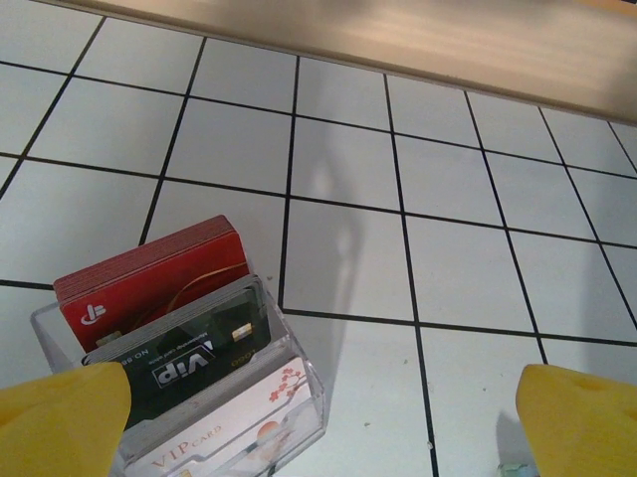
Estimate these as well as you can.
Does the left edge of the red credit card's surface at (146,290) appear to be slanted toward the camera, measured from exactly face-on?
Yes.

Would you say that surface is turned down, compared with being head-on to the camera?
Yes.

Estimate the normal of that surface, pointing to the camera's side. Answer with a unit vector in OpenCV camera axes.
(0.59, 0.32, -0.74)

